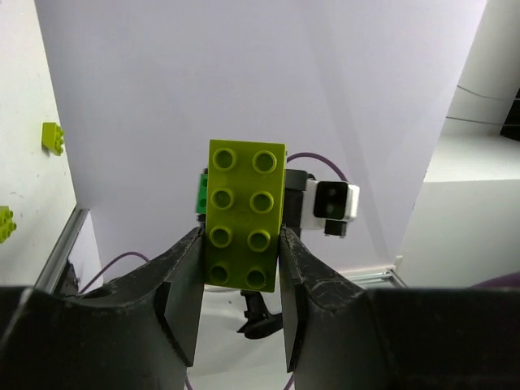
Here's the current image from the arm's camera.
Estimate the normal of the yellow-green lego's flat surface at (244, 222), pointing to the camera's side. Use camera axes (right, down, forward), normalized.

x=-0.07, y=0.03, z=-1.00

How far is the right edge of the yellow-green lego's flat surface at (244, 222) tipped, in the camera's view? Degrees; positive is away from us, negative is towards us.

-7

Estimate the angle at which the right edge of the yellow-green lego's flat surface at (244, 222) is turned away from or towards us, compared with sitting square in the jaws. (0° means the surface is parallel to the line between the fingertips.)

5° towards

